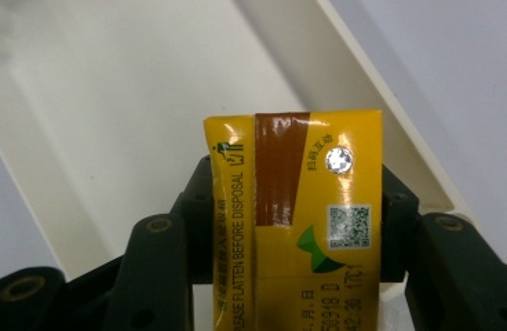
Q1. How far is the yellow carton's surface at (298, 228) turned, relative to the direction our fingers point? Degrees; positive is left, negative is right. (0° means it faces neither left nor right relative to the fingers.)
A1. 1

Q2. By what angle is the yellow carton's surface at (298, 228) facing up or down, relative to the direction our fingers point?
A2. 16 degrees up

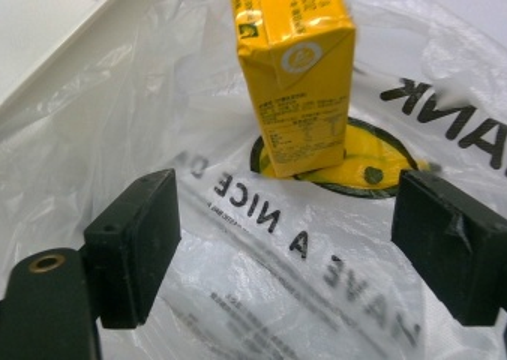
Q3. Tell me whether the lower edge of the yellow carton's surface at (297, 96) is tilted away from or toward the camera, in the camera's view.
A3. Away from the camera

